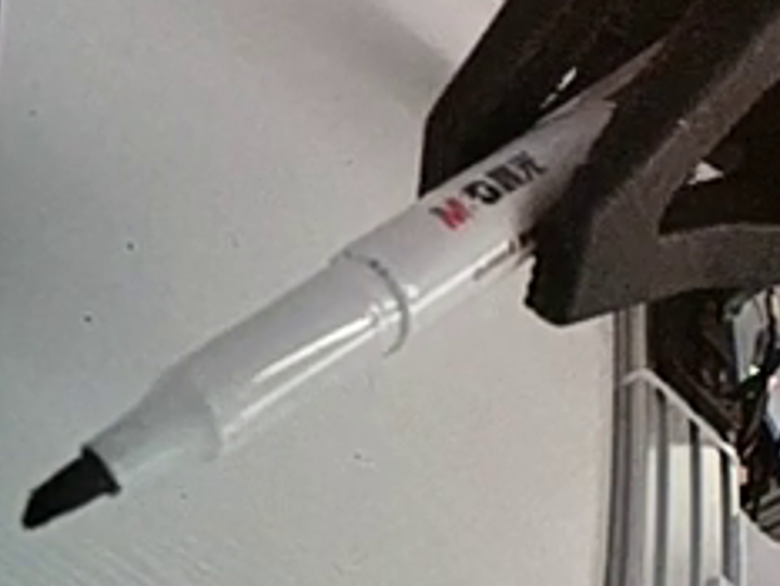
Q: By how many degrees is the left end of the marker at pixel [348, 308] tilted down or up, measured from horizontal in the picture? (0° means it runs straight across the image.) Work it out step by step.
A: Ends: left [26, 525]; right [662, 76]
Result: down by 35 degrees
